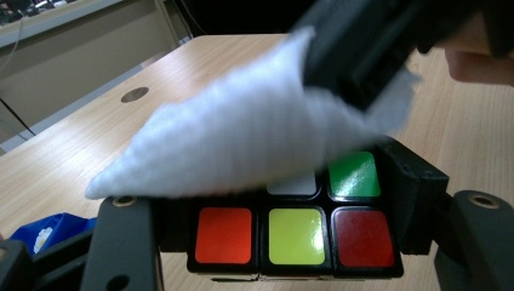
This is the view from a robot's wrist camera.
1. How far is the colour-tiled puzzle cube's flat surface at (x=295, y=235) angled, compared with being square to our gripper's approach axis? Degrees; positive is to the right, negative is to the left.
-2
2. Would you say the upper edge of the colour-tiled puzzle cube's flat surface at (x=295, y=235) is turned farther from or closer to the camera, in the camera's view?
Farther
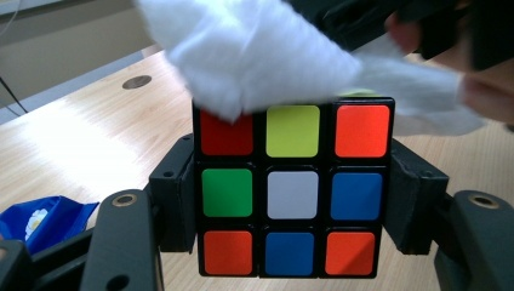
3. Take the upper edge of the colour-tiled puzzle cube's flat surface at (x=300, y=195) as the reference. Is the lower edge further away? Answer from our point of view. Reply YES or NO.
YES
